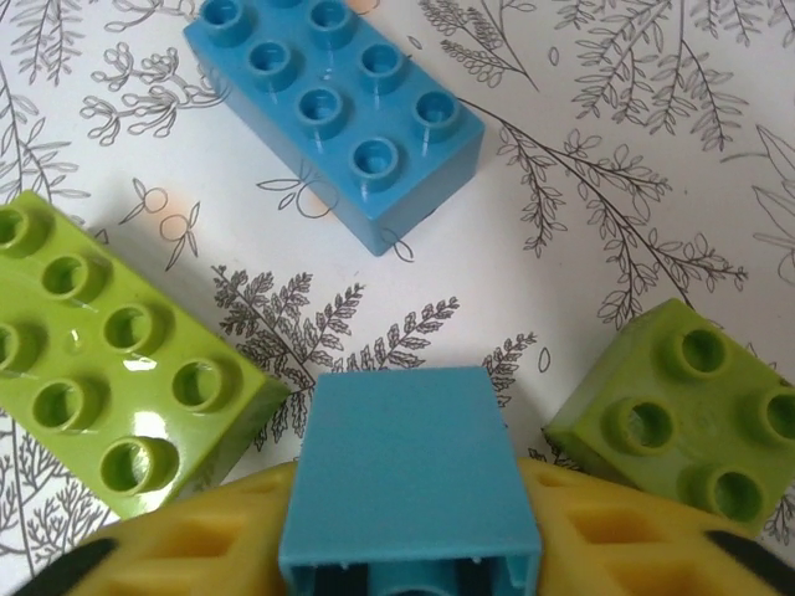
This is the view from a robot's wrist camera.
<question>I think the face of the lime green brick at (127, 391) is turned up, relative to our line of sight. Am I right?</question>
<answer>Yep</answer>
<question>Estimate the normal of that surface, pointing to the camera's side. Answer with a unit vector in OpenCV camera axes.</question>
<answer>(0.01, -0.30, -0.96)</answer>
